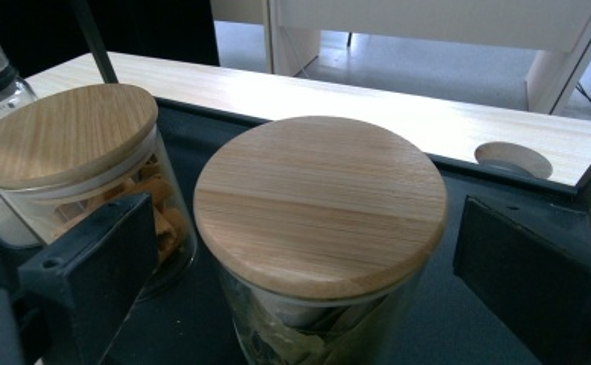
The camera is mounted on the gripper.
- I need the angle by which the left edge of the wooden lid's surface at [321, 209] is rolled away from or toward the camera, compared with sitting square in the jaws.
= Away from the camera by 4°
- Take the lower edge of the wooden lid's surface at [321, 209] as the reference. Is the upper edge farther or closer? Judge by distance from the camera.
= Farther
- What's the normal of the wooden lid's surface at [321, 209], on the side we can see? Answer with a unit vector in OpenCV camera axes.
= x=-0.01, y=-0.75, z=-0.66
